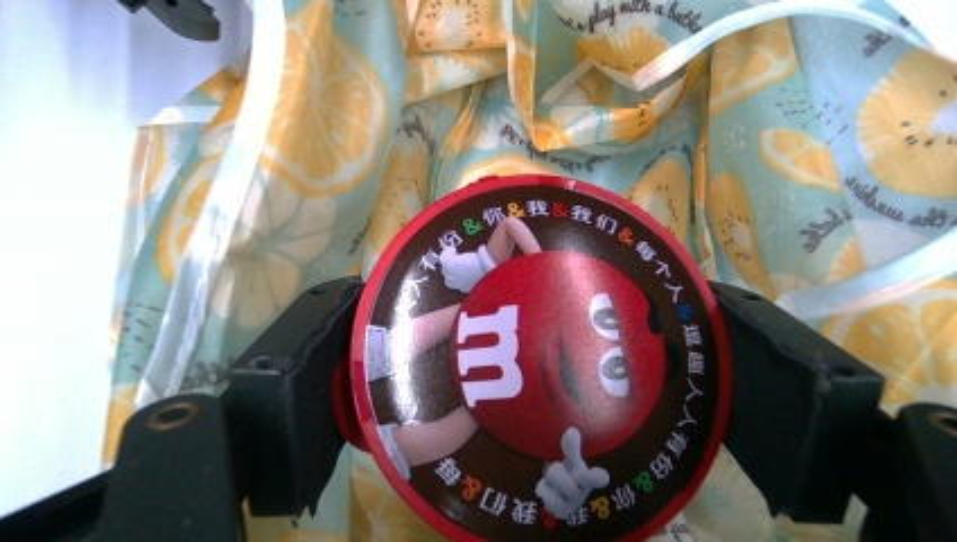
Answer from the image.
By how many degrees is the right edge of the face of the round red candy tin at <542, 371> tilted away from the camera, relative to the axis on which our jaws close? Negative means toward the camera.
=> 4
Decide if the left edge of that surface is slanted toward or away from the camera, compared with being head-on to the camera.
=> toward
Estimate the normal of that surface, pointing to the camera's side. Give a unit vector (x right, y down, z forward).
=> (0.08, -0.16, -0.98)
